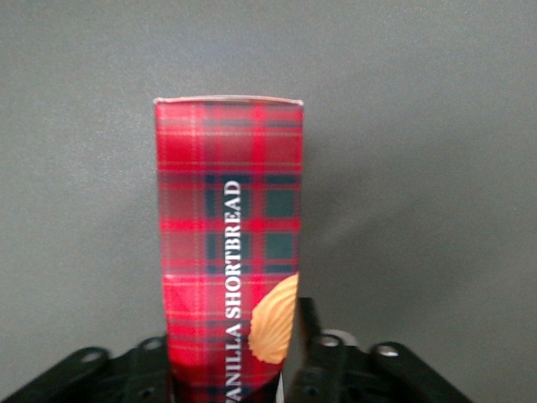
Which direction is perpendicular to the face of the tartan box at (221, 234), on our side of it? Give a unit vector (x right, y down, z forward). [0.08, 0.17, -0.98]
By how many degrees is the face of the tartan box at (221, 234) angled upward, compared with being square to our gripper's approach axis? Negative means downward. -1
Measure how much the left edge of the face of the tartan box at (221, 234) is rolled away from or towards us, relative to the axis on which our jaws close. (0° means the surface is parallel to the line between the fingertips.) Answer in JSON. {"direction": "towards", "degrees": 5}
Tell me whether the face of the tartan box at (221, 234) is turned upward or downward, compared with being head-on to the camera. down
